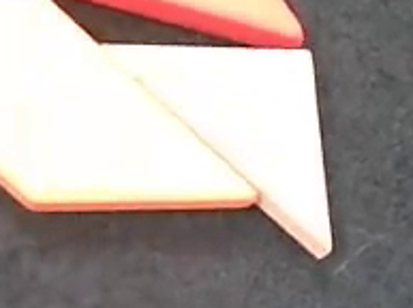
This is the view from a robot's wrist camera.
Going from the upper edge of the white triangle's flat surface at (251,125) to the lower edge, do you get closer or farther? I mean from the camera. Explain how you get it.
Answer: Normal (right, down, forward): [0.21, -0.23, -0.95]
Result: Closer
